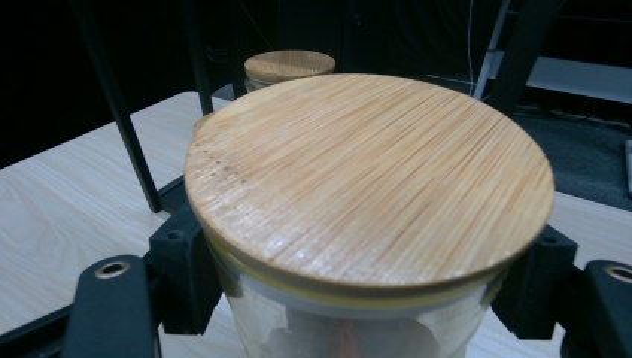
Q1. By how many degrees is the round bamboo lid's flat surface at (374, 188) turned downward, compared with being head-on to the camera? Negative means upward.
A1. -48

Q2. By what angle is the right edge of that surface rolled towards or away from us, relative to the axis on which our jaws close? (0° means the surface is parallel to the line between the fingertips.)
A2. 0°

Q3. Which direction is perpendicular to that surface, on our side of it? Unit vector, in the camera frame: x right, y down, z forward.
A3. (0.00, -0.76, -0.65)

